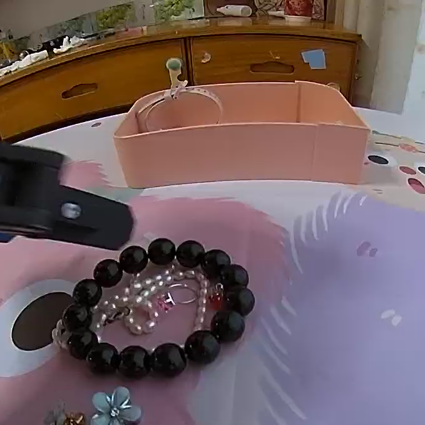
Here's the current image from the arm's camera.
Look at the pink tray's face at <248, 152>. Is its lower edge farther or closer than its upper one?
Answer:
Farther
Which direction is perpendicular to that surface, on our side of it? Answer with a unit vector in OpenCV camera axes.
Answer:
(-0.05, 0.56, -0.82)
